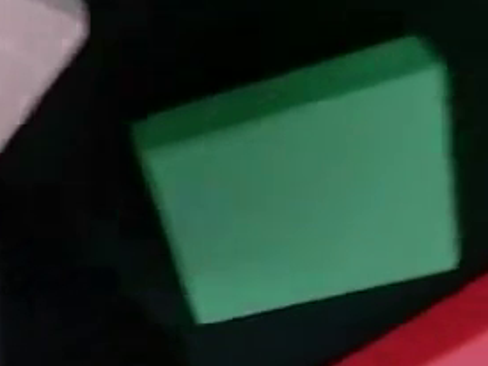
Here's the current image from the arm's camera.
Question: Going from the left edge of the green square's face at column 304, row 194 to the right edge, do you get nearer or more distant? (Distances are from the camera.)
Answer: more distant

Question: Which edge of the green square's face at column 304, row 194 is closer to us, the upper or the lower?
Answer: the upper edge

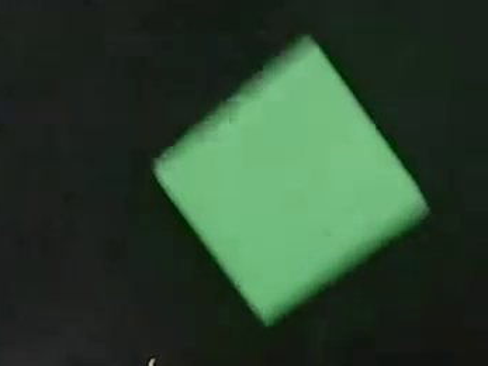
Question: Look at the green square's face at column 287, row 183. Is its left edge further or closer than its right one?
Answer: closer

